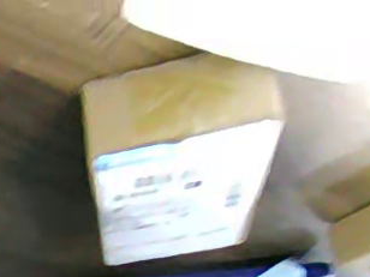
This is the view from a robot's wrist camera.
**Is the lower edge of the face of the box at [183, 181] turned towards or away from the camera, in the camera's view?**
away from the camera

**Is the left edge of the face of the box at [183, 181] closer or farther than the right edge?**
closer

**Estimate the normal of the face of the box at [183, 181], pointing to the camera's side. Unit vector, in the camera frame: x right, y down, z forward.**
[0.24, 0.83, -0.50]

